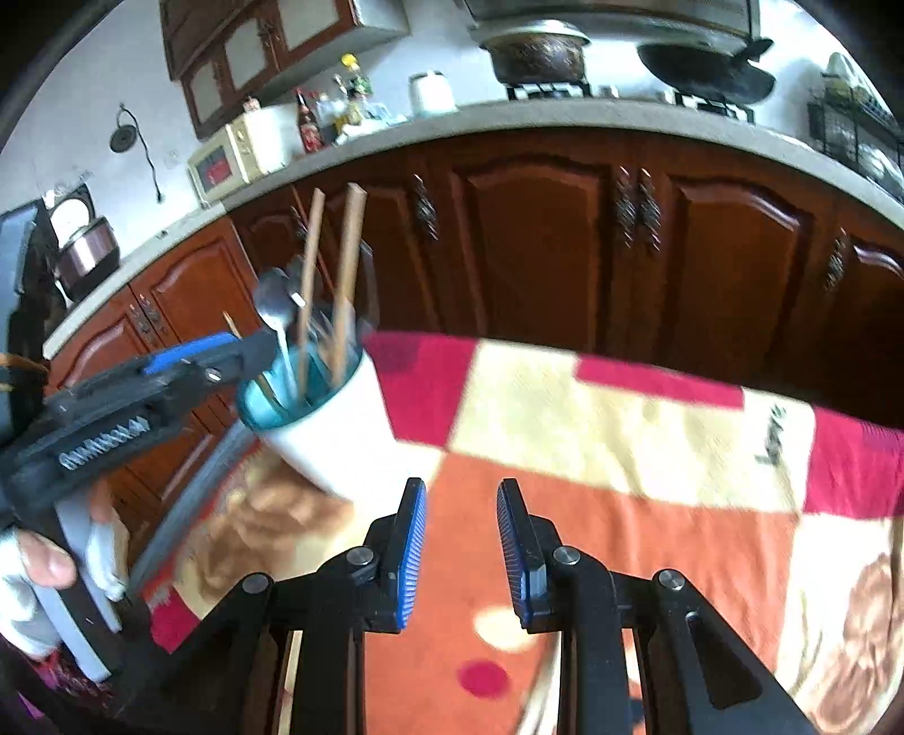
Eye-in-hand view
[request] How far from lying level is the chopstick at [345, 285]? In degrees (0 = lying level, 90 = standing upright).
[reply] 64°
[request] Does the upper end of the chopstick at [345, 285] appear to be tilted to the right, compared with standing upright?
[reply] yes
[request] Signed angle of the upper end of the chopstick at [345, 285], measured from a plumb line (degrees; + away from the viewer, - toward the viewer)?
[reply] -2
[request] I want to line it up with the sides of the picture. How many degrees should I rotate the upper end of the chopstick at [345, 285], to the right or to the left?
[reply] turn it to the left by 6°
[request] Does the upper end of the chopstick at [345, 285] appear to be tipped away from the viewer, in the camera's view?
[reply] no
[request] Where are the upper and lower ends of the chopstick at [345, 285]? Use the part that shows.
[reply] [360, 184] and [338, 387]
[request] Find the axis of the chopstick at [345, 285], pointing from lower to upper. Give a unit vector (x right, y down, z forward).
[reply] x=0.22, y=-0.83, z=-0.51
